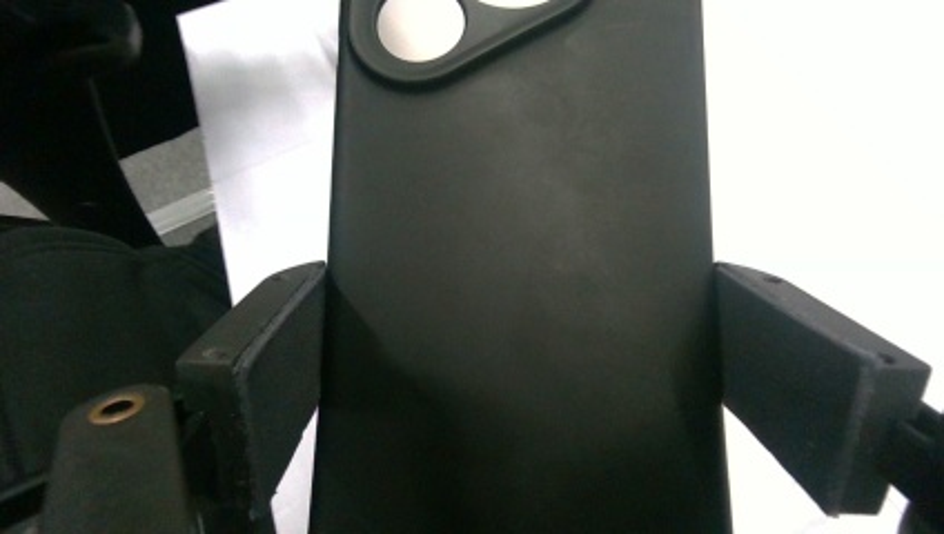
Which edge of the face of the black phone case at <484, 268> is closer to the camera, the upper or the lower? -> the lower edge
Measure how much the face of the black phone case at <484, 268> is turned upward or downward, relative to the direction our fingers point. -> upward by 27°
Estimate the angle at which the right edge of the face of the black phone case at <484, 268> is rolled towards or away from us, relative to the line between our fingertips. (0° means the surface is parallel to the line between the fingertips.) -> towards us by 5°
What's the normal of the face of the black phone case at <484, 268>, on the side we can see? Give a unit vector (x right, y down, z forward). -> (-0.08, -0.15, -0.99)
